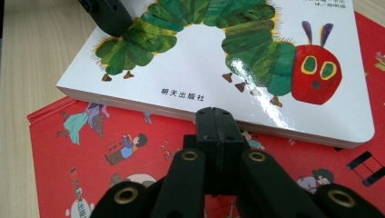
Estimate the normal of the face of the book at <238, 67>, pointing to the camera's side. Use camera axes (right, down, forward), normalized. [-0.09, -0.46, -0.88]
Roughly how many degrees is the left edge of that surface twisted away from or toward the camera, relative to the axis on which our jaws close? 5° away
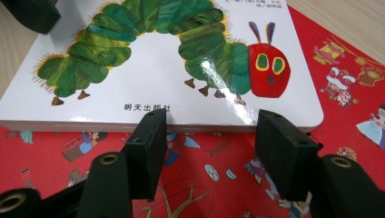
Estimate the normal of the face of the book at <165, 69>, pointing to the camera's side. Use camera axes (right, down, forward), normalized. [0.02, -0.46, -0.89]
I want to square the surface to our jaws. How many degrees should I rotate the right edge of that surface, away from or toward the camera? turn it 1° toward the camera
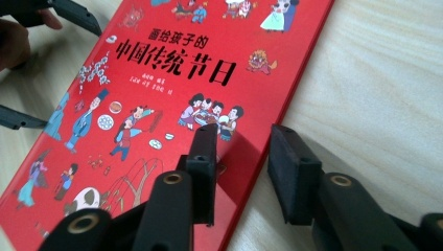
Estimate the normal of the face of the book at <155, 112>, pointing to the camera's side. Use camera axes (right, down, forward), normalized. [-0.36, -0.33, -0.87]
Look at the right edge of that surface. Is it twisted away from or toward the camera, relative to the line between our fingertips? toward
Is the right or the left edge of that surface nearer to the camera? right
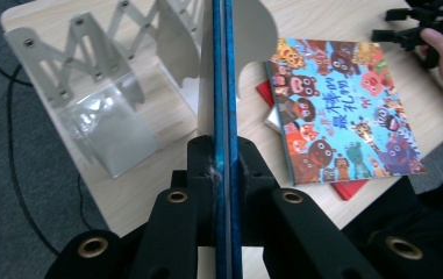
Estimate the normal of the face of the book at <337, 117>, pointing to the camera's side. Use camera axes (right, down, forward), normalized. [0.28, -0.30, -0.91]
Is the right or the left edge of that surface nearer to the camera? left
